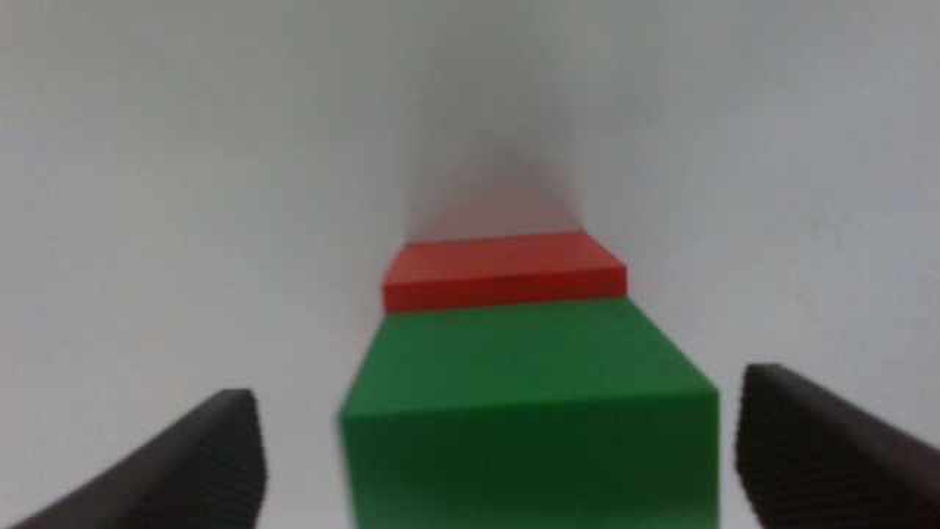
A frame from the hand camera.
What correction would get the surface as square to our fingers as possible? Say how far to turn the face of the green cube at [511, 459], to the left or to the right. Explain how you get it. Normal (right, down, forward): (0.03, 0.17, -0.99)
Fingers: (-0.01, -0.37, 0.93)
Result: Turn it 2 deg to the left.
